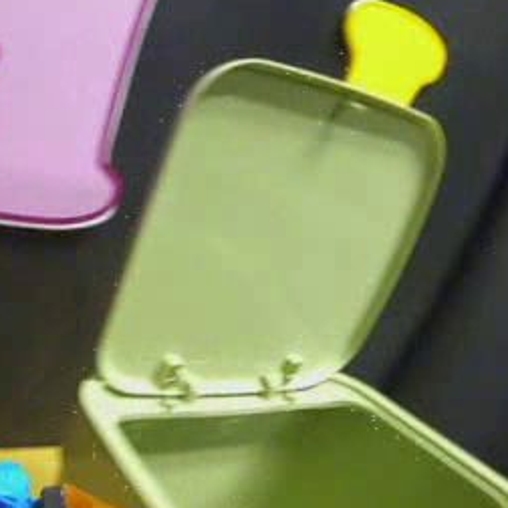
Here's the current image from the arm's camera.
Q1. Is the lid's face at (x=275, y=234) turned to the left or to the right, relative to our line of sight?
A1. right

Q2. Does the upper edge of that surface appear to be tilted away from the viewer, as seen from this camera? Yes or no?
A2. no

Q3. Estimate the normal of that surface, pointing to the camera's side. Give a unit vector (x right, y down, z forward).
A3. (0.57, 0.39, -0.72)

